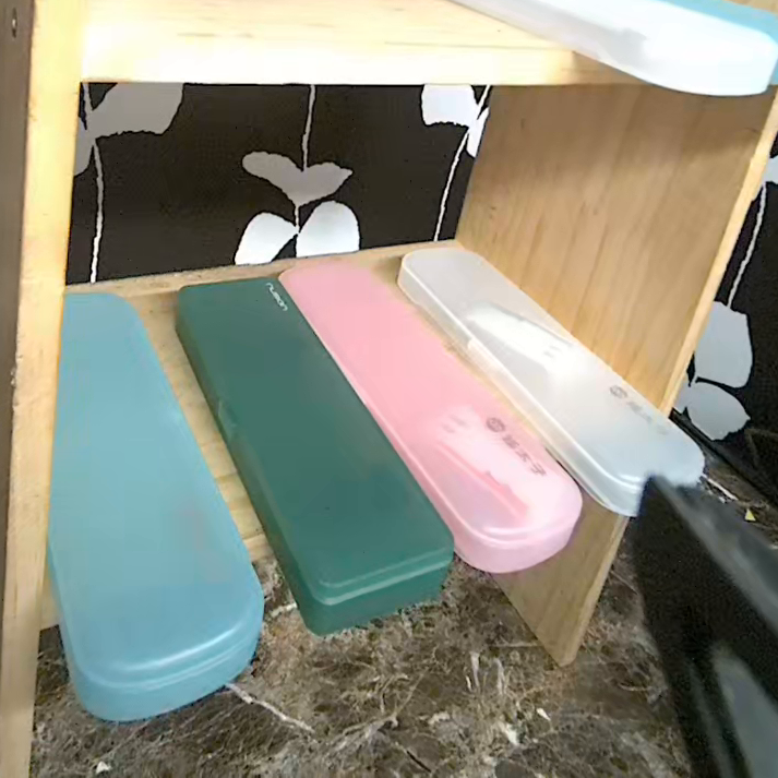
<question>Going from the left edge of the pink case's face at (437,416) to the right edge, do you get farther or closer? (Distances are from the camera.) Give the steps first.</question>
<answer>Normal (right, down, forward): [0.20, -0.76, -0.62]
Result: Farther.</answer>
